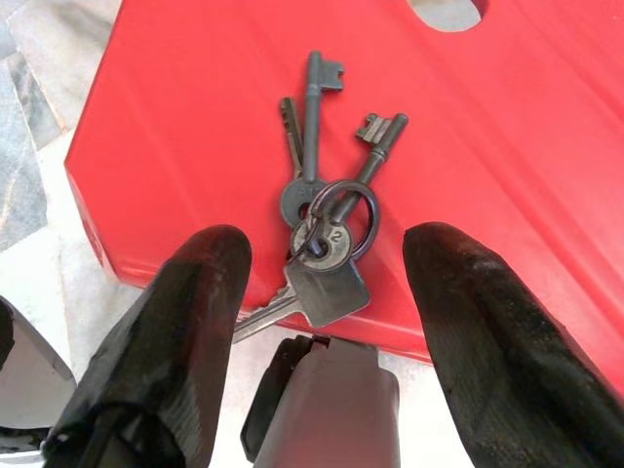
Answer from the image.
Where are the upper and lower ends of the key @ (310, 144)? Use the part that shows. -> (325, 53) and (295, 227)
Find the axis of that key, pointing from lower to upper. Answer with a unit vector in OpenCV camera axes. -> [0.14, -0.91, 0.38]
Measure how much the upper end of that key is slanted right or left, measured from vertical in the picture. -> Right by 10°
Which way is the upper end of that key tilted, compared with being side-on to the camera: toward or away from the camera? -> Away from the camera
